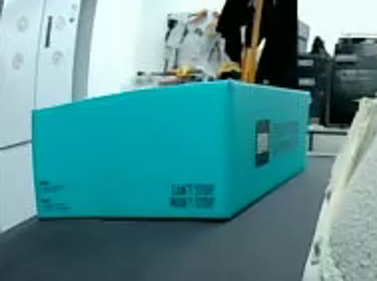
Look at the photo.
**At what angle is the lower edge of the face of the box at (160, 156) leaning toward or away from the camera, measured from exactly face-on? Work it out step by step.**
Normal (right, down, forward): [-0.47, 0.10, -0.88]
Result: away by 9 degrees

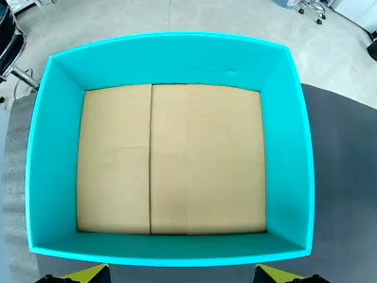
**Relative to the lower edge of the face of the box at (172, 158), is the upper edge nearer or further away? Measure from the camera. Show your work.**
Normal (right, down, forward): [0.03, -0.26, -0.97]
Result: further away

